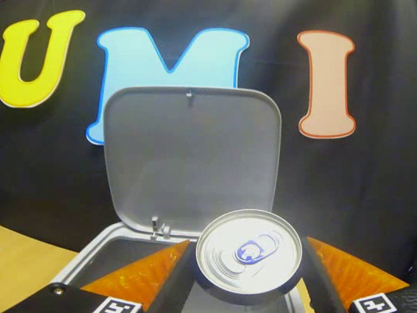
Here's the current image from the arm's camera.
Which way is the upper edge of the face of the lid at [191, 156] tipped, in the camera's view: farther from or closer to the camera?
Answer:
Closer to the camera.
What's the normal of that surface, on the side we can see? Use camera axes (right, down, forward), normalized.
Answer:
[0.01, 0.30, -0.96]
